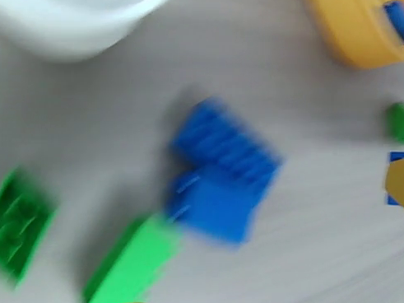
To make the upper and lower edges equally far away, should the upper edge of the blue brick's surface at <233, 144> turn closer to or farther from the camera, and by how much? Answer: turn it closer to the camera by 6 degrees
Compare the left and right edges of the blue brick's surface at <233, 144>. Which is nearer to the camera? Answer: left
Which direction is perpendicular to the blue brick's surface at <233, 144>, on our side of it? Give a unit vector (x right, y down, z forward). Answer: (0.30, -0.07, -0.95)
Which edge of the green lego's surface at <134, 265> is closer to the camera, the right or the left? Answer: left
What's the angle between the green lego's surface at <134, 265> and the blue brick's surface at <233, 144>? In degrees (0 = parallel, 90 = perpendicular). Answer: 9 degrees
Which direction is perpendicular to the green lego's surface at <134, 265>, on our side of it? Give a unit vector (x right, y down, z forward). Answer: (0.45, -0.10, -0.89)
